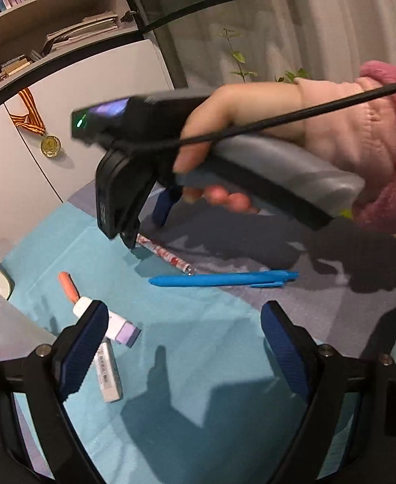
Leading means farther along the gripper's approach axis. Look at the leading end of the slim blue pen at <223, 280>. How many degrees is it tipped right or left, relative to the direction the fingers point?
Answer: Left by 70°
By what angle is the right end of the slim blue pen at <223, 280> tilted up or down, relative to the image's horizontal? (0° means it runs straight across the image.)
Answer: Up by 2°
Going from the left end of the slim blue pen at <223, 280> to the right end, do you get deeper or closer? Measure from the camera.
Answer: Closer
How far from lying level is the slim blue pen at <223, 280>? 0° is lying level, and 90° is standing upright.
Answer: 1°
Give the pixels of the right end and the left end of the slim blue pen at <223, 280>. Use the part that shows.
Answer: <298, 277> and <149, 281>
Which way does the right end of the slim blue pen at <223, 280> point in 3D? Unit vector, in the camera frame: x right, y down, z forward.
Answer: x=0.95, y=-0.07, z=-0.31
